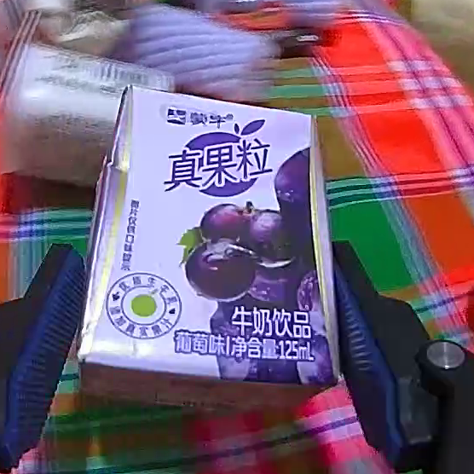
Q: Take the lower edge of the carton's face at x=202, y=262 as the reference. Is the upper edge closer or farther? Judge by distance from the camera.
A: farther
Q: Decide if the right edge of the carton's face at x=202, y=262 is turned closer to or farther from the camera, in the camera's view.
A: farther from the camera
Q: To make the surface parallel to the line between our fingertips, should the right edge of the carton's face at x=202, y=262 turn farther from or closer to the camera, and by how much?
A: turn it 7° closer to the camera
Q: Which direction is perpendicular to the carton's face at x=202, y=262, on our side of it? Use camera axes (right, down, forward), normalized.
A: [0.19, -0.49, -0.85]
